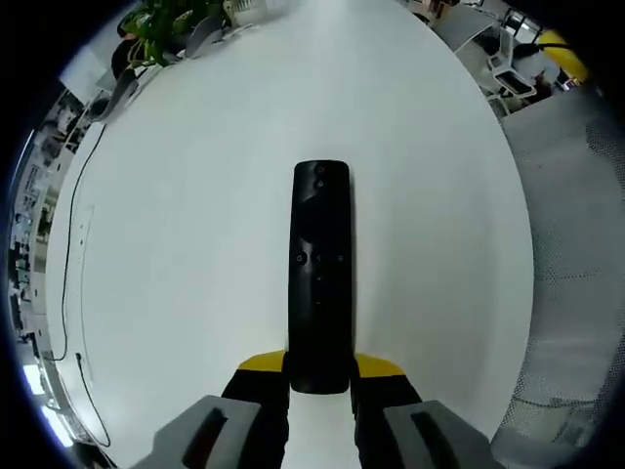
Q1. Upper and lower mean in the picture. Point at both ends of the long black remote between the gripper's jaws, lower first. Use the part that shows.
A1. (318, 393) and (324, 160)

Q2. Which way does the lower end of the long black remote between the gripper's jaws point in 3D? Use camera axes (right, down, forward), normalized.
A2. [-0.04, 0.97, -0.24]

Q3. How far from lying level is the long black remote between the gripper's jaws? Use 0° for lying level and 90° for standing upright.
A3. 0°.

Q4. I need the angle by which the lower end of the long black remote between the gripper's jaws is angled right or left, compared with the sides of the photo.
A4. Left by 2°.

